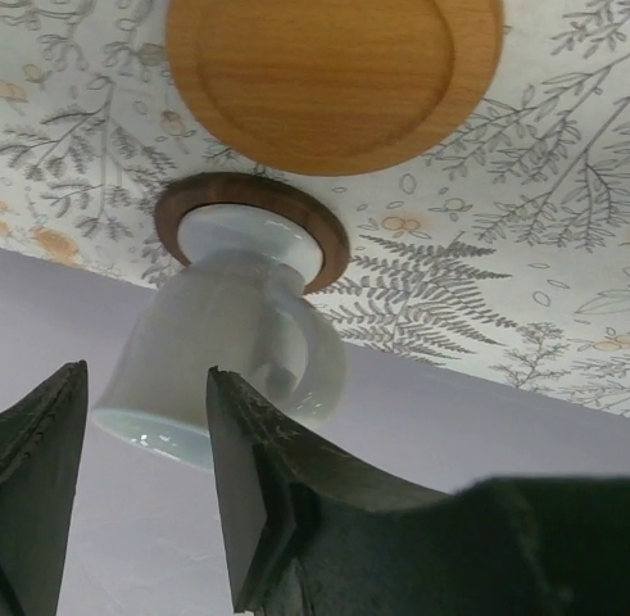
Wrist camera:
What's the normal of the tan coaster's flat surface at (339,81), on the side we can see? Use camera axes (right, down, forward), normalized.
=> [-0.18, 0.87, -0.46]
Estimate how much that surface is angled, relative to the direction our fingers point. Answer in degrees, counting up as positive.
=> -16
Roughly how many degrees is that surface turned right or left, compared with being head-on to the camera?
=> Left by 9 degrees.
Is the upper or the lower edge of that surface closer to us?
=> The upper edge.
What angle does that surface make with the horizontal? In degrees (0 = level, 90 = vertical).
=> 1 degree.
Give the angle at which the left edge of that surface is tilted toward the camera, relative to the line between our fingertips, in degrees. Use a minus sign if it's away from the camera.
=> -17
